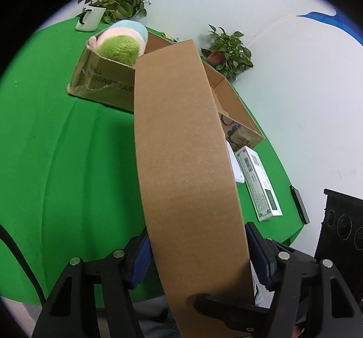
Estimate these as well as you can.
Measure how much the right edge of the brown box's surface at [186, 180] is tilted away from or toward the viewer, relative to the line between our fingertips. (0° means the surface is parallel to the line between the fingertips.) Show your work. Normal (right, down, forward): x=-0.24, y=-0.14, z=-0.96
Line between the fingertips: x=0.99, y=0.00, z=-0.12
Result: 7° toward the viewer.
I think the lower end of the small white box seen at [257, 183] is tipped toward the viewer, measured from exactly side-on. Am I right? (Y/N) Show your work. Ends: lower [269, 220]; upper [243, 146]
Axis, upper to lower (right, down, forward): x=0.13, y=0.85, z=-0.51
Result: Y
